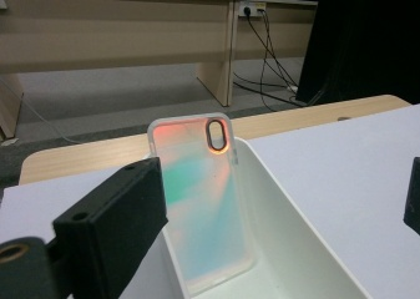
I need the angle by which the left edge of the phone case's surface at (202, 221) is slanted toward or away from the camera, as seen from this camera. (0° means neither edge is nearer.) toward the camera by 19 degrees
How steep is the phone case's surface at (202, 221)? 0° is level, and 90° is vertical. 51 degrees
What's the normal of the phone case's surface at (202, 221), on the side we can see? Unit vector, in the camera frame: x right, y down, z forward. [0.34, -0.07, -0.94]
